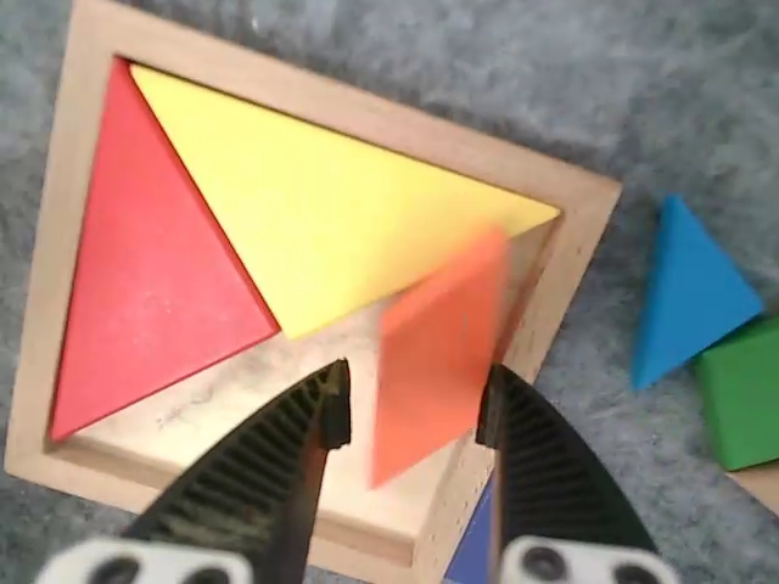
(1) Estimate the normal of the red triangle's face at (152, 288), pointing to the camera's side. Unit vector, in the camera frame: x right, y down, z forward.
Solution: x=-0.06, y=0.29, z=-0.95
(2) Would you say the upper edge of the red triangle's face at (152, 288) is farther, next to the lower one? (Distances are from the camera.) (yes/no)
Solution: No
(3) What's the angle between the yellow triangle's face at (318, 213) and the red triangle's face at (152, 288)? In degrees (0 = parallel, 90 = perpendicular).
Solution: 1°
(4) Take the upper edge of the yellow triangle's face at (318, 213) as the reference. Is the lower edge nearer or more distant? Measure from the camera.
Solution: More distant
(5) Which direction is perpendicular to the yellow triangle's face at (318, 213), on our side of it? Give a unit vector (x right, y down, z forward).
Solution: x=-0.05, y=0.30, z=-0.95
